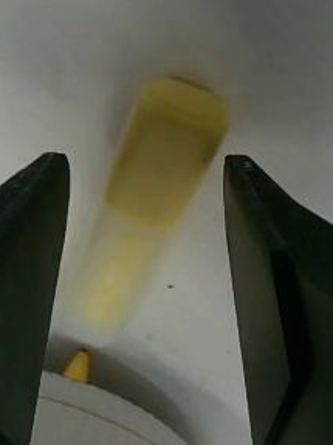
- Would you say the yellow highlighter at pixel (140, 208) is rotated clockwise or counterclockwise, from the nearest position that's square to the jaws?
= CW
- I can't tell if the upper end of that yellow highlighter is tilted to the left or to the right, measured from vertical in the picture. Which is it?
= right
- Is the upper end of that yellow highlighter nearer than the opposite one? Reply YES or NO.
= YES
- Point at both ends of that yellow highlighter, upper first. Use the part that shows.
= (193, 84) and (84, 340)
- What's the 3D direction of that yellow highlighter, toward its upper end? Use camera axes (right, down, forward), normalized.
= [0.28, -0.56, -0.78]
